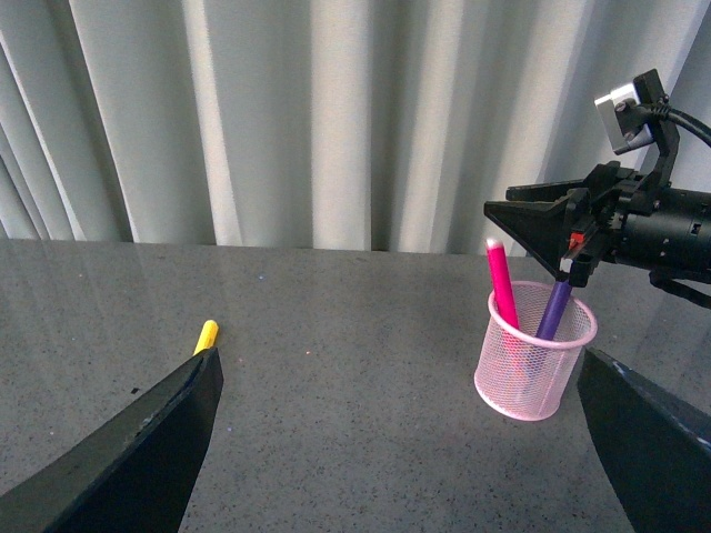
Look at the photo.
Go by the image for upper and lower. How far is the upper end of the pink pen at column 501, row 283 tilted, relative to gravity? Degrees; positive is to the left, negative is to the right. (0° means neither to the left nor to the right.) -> 21
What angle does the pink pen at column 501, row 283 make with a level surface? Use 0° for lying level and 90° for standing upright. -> 69°
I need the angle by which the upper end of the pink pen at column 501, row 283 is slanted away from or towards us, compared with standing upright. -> 3° away
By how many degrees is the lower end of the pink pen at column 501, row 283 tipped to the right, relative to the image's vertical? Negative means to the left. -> 11
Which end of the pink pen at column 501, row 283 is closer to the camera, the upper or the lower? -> upper
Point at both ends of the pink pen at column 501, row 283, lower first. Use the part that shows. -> column 510, row 329 and column 492, row 237
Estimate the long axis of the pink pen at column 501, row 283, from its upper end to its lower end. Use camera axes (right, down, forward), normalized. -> x=0.29, y=0.91, z=0.31
